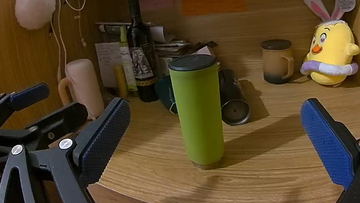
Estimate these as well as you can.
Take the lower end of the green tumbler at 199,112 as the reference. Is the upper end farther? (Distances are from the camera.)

No

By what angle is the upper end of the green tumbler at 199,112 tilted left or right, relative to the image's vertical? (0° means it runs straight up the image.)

Left by 9 degrees

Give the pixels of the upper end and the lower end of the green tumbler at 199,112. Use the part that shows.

190,55 and 209,168

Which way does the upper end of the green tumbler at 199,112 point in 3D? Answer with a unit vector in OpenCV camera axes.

[-0.16, -0.87, -0.47]

